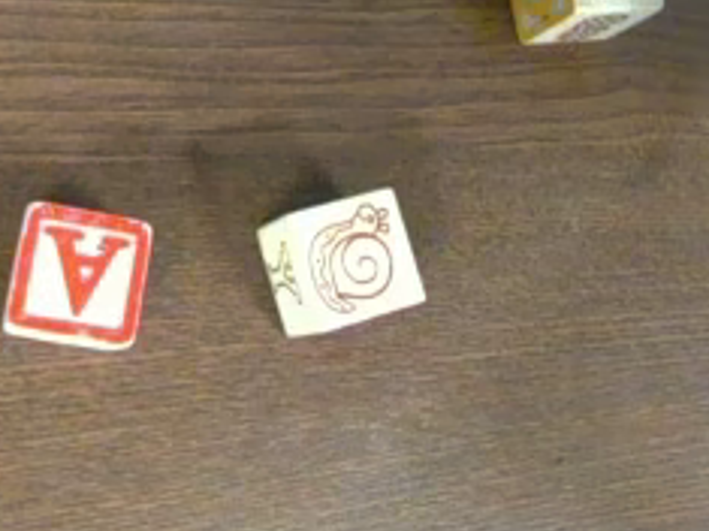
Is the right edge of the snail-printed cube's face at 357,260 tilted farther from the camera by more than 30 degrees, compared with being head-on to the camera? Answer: no
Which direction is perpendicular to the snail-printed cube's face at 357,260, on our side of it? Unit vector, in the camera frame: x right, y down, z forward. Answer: [0.33, -0.11, -0.94]
